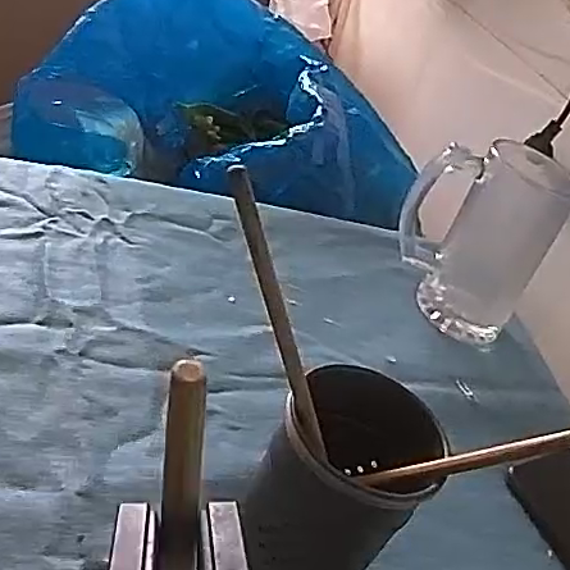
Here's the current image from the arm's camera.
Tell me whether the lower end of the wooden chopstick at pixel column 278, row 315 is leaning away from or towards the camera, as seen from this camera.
away from the camera

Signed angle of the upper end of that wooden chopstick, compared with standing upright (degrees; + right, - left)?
-35

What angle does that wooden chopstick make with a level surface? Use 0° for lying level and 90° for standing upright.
55 deg

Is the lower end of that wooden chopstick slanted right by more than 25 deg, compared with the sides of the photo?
no

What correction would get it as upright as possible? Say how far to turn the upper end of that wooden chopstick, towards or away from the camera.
turn it 5 deg away from the camera

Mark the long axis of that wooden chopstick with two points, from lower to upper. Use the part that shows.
column 320, row 466 and column 233, row 165

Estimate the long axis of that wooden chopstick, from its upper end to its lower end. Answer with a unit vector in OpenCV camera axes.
x=0.24, y=0.84, z=0.49

